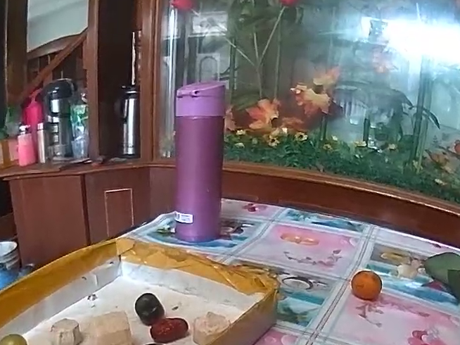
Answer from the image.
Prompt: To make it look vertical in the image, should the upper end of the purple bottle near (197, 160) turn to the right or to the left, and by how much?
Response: turn it left by 2 deg

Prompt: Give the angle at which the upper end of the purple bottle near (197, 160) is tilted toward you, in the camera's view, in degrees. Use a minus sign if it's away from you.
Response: 6

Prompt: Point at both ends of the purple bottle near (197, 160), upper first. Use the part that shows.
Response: (201, 81) and (195, 241)

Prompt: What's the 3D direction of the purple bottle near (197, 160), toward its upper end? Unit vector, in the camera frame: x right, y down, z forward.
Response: [0.05, -0.99, -0.13]

